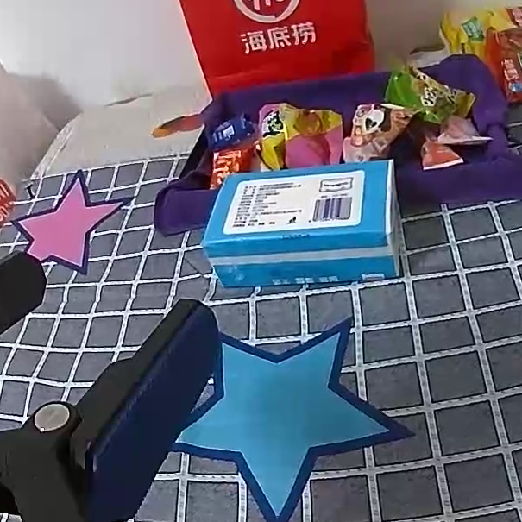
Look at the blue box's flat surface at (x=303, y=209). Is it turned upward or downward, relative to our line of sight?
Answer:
Up
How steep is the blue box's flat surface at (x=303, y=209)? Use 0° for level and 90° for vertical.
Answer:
3 degrees
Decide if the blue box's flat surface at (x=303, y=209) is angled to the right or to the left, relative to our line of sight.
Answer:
Left
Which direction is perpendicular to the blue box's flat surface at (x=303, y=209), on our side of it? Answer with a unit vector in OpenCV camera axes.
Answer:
(-0.31, -0.64, -0.71)
